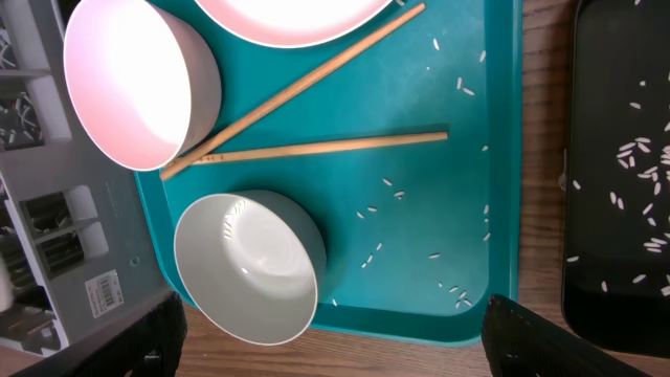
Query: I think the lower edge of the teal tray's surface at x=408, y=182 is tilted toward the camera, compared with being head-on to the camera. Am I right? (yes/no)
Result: No.
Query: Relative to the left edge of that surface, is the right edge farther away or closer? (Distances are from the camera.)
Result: Closer.
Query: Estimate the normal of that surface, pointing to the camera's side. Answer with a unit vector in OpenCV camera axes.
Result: [-0.35, 0.28, -0.89]
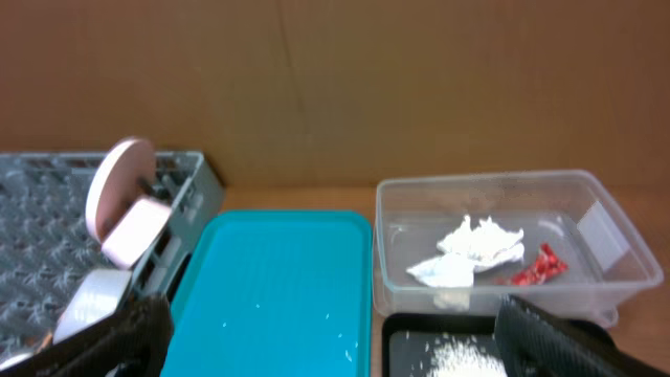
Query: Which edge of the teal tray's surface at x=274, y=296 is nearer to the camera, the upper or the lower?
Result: The lower edge.
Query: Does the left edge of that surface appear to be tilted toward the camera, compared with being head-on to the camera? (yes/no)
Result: No.
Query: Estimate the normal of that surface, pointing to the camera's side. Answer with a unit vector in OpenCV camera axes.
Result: [-0.12, -0.69, -0.72]
